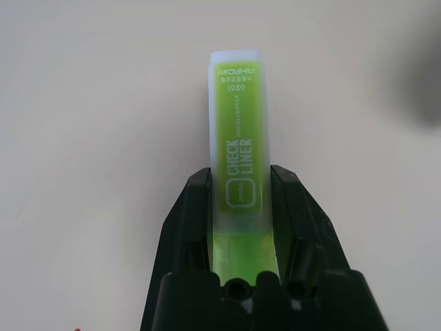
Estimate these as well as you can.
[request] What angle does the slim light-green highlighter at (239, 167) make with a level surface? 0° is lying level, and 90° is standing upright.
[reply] 7°
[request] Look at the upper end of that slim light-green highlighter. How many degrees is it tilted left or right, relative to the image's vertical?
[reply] Left by 2°
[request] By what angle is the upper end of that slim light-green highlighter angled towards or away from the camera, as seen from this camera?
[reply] Away from the camera by 7°
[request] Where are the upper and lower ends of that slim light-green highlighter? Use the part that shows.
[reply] (234, 50) and (244, 284)
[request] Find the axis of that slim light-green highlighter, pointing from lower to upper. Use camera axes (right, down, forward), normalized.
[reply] x=-0.04, y=-0.99, z=0.11
